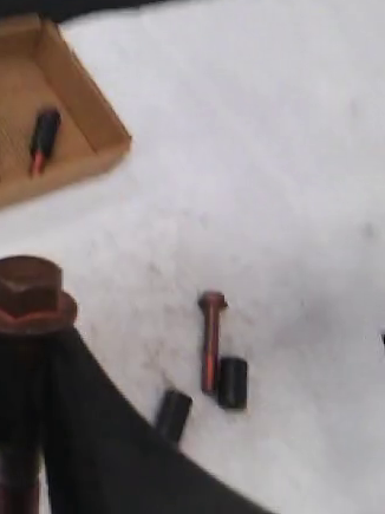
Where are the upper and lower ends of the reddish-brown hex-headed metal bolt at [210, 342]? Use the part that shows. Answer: [212, 291] and [209, 394]
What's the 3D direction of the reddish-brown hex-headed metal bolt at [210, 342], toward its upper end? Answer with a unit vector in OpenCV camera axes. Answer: (0.06, -0.83, 0.56)
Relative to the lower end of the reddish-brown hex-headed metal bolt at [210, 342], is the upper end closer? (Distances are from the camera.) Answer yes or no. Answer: No
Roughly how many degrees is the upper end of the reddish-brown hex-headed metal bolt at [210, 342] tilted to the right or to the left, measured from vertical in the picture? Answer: Right by 2°
